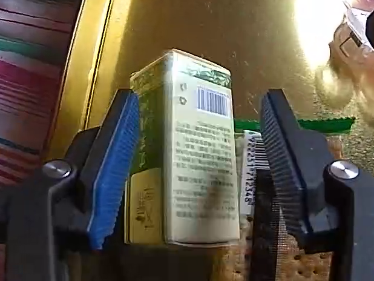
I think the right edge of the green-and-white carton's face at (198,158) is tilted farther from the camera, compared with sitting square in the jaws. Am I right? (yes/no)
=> yes
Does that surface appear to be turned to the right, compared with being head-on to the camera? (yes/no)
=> yes
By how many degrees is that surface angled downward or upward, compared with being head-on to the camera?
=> 16 degrees up
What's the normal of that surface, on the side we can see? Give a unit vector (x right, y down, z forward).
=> (0.53, -0.26, -0.81)
